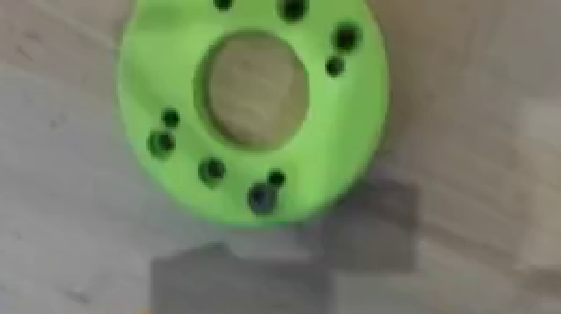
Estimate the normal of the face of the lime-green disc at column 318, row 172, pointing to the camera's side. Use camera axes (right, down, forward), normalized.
[0.02, 0.04, -1.00]
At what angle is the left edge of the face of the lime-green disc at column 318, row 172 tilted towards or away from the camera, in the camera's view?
towards by 4°
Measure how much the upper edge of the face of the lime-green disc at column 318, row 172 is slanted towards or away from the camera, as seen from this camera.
towards by 4°
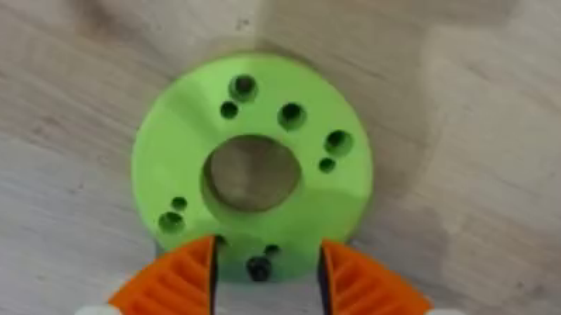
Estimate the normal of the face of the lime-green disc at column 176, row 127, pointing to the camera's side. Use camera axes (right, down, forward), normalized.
[0.09, 0.25, -0.96]
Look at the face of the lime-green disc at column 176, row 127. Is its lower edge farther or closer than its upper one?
farther
